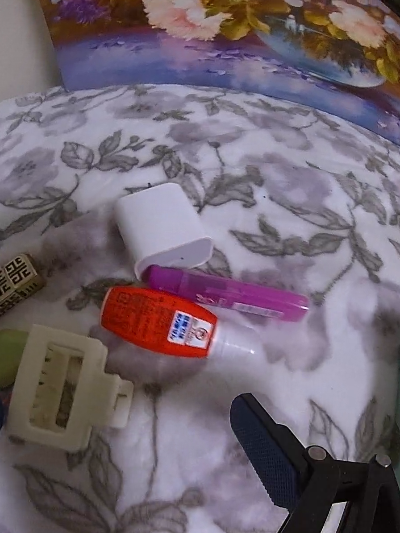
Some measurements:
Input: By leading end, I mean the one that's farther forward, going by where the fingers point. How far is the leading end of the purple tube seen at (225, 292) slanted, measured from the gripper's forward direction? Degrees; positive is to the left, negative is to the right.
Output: 75
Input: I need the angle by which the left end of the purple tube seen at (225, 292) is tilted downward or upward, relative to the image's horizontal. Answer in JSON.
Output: {"direction": "up", "degrees": 13}
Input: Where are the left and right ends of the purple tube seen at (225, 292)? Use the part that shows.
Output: (141, 274) and (308, 313)
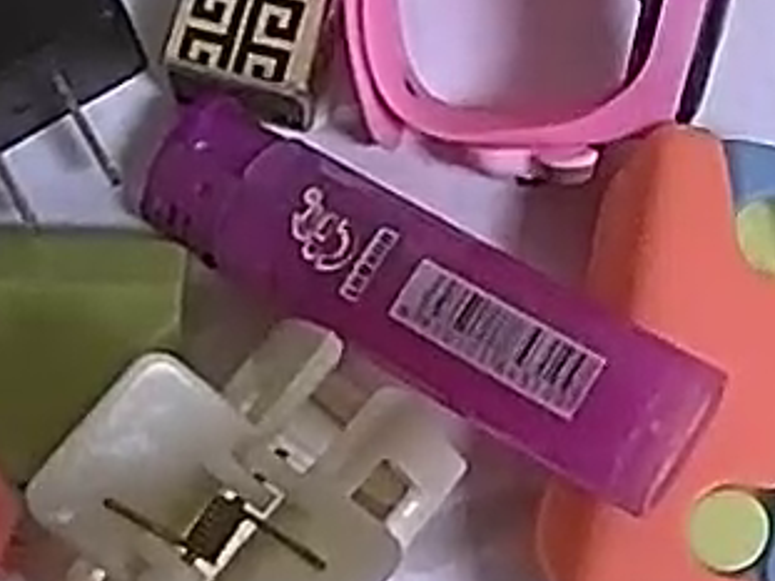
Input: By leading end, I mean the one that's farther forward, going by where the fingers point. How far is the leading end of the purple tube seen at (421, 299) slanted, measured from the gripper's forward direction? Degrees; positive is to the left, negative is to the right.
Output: 53
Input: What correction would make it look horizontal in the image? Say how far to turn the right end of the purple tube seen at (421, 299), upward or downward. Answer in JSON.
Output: {"turn": "up", "degrees": 31}
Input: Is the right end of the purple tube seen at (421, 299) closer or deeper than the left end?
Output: closer
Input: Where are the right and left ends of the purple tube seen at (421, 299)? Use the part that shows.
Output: (689, 457) and (156, 134)
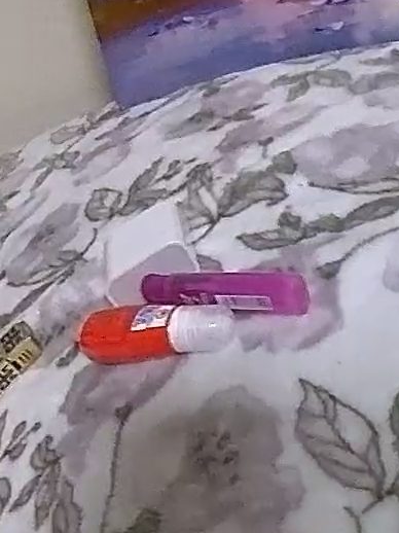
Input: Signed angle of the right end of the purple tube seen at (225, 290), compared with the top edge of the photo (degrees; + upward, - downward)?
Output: -2
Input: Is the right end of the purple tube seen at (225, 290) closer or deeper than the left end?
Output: closer
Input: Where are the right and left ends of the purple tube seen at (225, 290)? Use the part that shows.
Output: (310, 295) and (140, 288)
